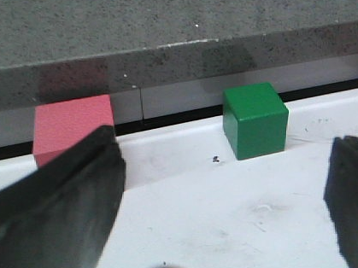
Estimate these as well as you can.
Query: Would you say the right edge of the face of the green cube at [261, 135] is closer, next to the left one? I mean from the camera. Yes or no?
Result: no
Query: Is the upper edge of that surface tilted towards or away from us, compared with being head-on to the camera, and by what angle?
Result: 43° towards
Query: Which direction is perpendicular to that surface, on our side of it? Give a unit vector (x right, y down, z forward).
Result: (0.17, 0.65, -0.75)
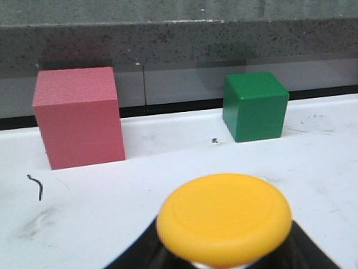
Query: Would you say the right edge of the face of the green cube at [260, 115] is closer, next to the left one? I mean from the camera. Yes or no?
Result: no
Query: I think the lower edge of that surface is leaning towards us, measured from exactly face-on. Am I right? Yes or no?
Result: no
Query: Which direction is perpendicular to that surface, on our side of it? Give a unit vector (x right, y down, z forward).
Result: (0.14, 0.56, -0.82)
